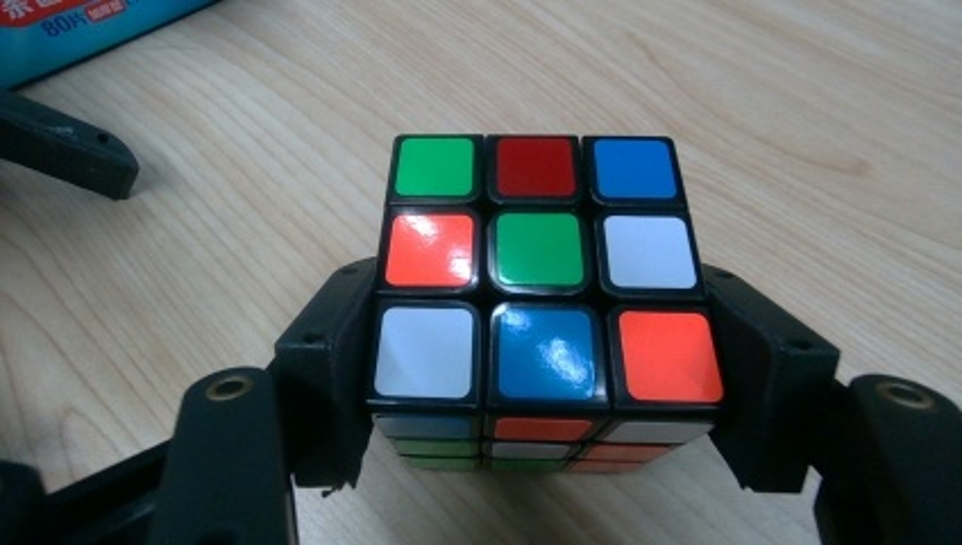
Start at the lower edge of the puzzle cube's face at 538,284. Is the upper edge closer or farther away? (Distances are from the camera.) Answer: Farther away.
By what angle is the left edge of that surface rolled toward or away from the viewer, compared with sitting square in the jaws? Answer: Away from the viewer by 3 degrees.
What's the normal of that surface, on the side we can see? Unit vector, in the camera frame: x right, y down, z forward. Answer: [-0.03, -0.44, -0.90]
